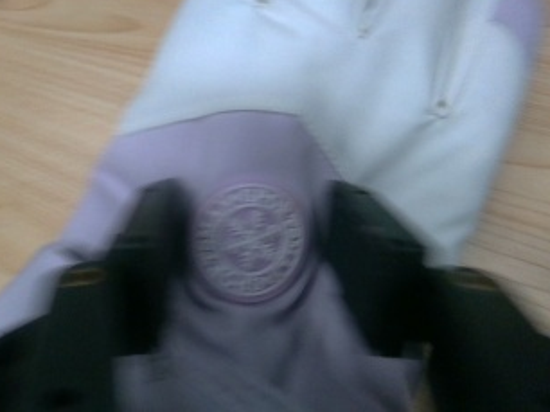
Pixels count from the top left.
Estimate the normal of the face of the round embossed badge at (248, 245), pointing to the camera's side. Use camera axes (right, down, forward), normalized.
(0.02, -0.31, -0.95)
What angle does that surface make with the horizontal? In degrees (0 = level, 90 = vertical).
6 degrees
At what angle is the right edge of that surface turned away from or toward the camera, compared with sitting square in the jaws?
8 degrees toward the camera
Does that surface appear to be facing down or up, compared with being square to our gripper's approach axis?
up
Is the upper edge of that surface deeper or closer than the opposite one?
deeper
